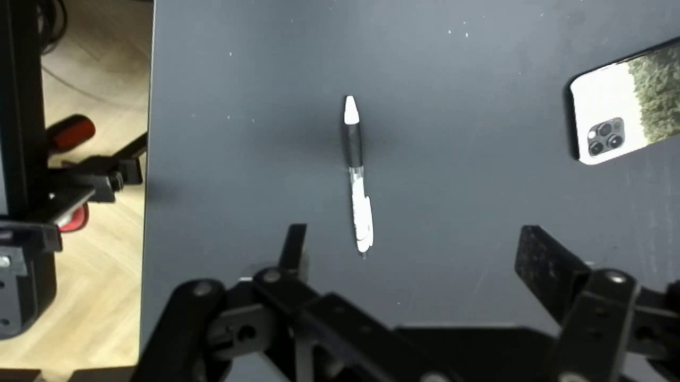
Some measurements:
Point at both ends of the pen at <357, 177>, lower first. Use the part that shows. <366, 258> and <348, 95>
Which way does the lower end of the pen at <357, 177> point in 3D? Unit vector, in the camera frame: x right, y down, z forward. x=0.12, y=0.92, z=0.38
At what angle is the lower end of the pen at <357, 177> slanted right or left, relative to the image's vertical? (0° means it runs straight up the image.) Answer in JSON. {"direction": "right", "degrees": 6}
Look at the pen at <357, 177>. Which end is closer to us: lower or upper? upper
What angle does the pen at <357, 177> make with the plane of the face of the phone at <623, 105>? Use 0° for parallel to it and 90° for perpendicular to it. 0°
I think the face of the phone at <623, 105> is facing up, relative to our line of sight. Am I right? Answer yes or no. no
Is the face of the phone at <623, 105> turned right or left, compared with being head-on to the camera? right
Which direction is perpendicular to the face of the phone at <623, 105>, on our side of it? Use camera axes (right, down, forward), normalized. x=0.07, y=0.37, z=-0.93
